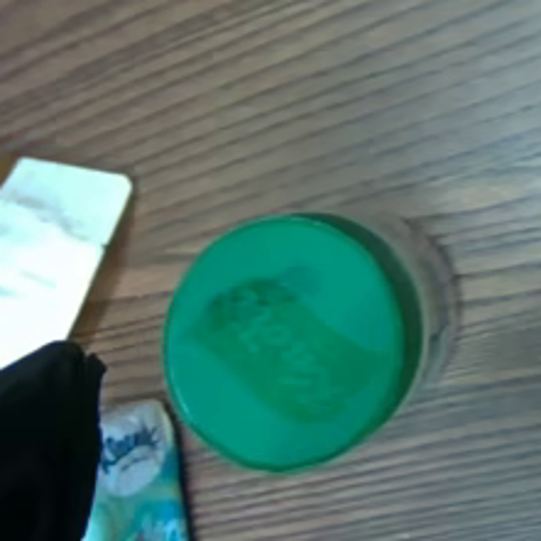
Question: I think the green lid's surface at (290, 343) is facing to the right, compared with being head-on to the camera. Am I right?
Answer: no

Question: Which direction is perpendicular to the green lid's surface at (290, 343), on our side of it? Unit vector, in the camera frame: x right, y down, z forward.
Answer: [-0.32, 0.03, -0.95]

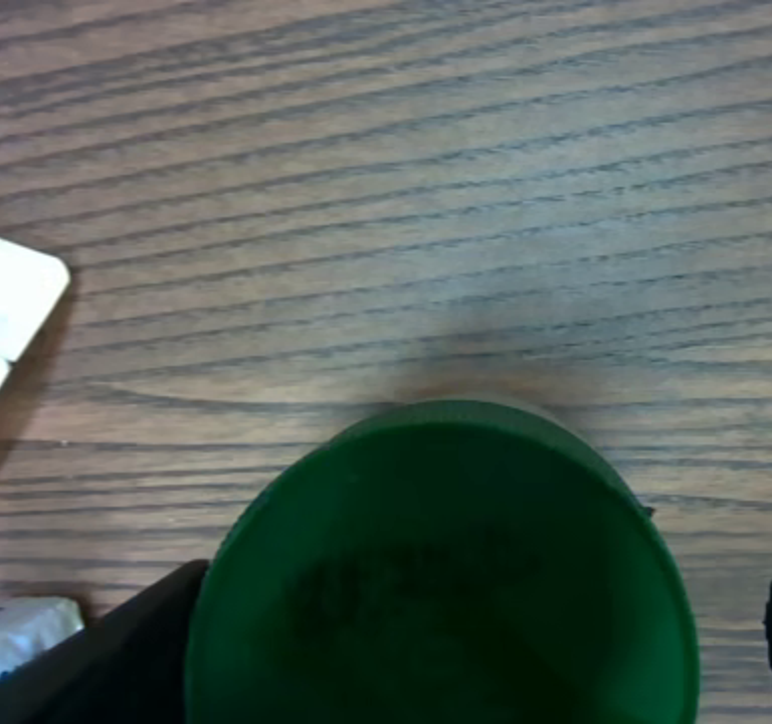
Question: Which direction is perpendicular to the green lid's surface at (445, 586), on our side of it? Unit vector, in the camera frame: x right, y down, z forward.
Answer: [-0.17, -0.05, -0.98]

